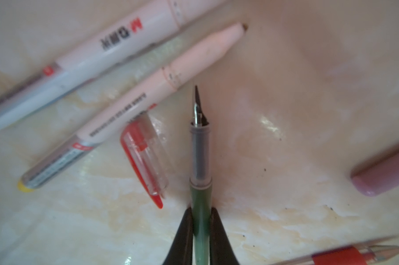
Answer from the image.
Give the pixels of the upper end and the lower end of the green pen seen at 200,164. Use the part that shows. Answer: 198,85 and 202,264
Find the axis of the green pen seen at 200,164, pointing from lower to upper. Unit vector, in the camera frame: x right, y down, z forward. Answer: (-0.02, -0.94, -0.35)
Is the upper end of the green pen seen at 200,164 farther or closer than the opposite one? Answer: Closer
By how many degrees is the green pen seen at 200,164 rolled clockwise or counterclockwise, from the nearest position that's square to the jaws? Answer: 1° CCW
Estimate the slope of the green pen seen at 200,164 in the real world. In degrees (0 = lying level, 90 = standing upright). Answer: 8°
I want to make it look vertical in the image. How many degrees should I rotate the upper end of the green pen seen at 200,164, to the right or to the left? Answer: Turn it 1° right
